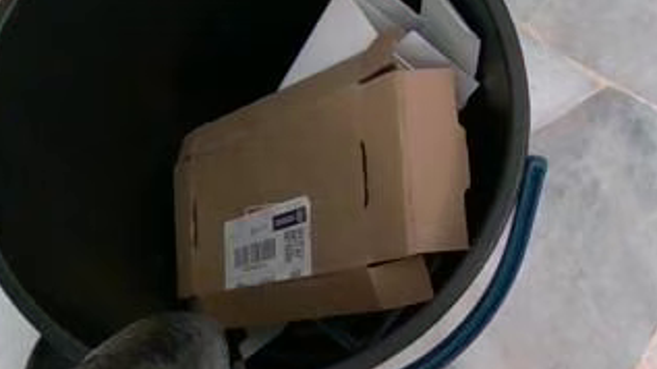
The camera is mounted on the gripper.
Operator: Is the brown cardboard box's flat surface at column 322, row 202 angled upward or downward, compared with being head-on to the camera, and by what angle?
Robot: 2° upward
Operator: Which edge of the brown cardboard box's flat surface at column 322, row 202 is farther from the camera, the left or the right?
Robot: the left edge
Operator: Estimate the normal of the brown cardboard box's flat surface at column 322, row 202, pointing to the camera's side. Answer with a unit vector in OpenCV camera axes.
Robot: x=-0.75, y=-0.04, z=-0.66
